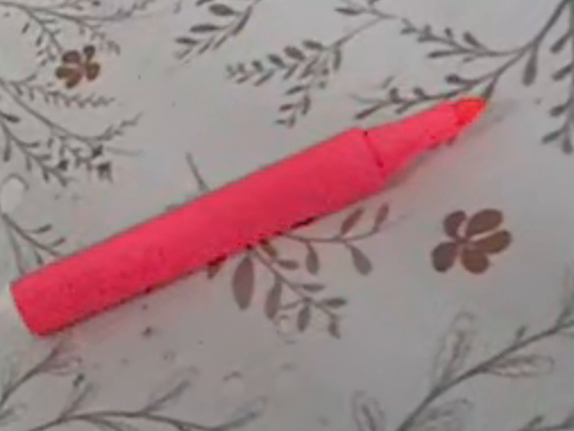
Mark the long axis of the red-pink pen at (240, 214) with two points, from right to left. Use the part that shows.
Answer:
(486, 104) and (18, 313)
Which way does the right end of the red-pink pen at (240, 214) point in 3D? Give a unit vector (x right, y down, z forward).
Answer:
[0.91, -0.40, -0.07]
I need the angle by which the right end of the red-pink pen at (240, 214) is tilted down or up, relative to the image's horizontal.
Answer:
24° up
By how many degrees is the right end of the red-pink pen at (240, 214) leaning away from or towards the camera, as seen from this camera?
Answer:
6° towards the camera
